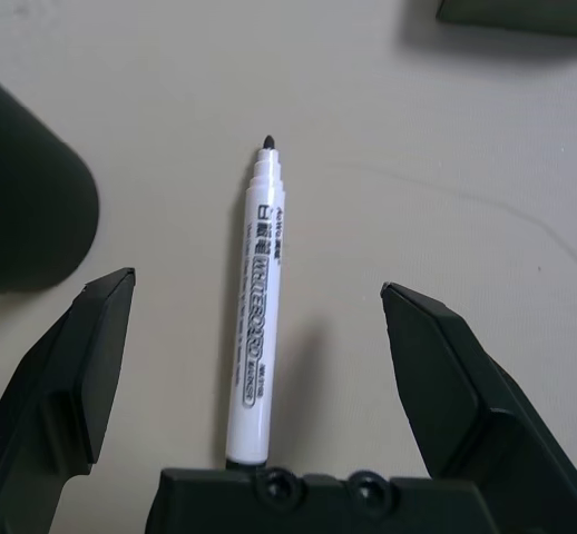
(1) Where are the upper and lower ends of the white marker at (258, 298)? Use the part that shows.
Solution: (272, 136) and (243, 467)
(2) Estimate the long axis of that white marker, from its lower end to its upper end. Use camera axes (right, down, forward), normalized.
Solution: (0.08, -0.99, 0.12)
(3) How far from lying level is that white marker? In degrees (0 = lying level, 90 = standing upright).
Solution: 1°
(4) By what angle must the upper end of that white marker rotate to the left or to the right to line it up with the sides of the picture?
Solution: turn it to the left by 5°
